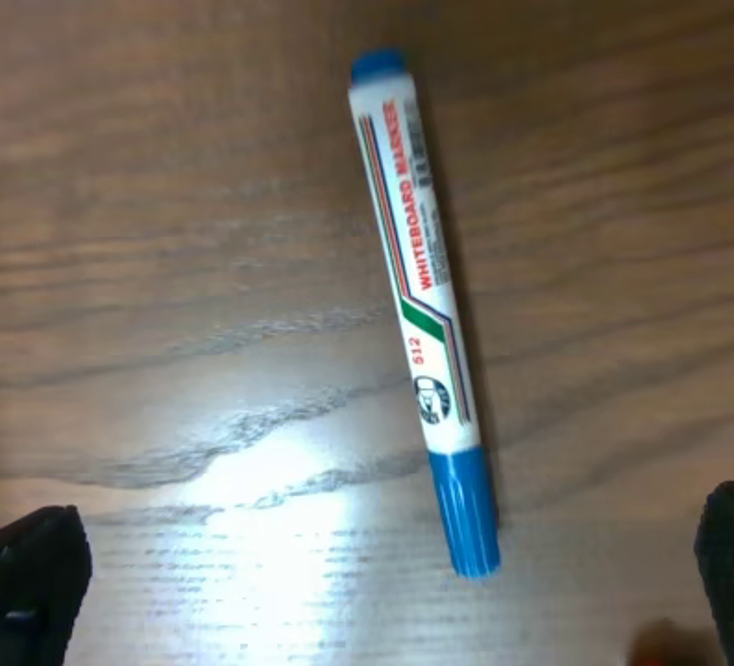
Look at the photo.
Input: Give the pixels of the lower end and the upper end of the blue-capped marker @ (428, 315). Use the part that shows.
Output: (482, 576) and (372, 52)
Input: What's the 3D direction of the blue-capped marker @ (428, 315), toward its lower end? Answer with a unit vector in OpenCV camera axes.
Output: (0.22, 0.95, 0.22)
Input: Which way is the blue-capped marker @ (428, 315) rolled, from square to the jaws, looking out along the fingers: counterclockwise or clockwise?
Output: Counterclockwise
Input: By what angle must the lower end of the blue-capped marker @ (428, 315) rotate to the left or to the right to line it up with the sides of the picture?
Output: Turn it 12° to the left
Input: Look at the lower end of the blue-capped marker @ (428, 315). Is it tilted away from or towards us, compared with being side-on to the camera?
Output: Away from us
